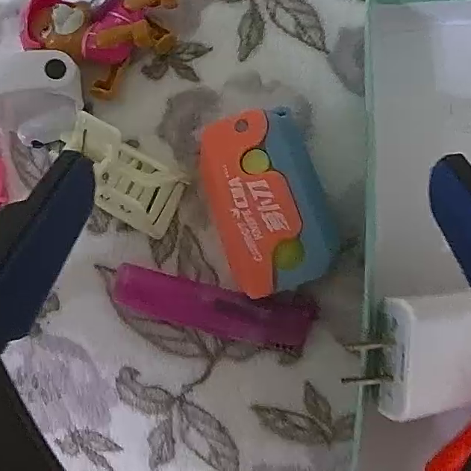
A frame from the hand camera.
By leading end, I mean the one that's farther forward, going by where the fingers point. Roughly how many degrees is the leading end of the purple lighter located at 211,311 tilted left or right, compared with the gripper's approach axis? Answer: 73 degrees left
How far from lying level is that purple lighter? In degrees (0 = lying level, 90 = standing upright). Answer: 0 degrees
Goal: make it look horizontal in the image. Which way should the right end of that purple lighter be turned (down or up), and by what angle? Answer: Turn it 14 degrees up
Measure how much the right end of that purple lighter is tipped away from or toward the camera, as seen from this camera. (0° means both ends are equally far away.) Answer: 17 degrees toward the camera
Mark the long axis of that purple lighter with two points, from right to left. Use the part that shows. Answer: 314,333 and 110,280
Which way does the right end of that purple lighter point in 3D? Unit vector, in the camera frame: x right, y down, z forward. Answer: (0.94, 0.19, -0.27)
